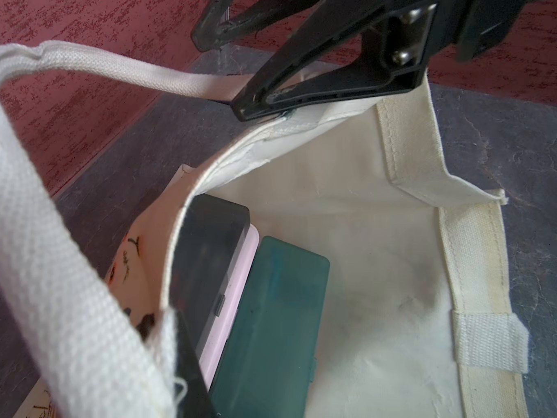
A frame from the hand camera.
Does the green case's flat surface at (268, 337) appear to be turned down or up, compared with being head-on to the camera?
Up.
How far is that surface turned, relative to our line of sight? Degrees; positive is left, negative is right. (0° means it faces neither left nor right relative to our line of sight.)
-8
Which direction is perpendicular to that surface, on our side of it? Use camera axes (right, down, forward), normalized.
(0.16, -0.52, -0.84)
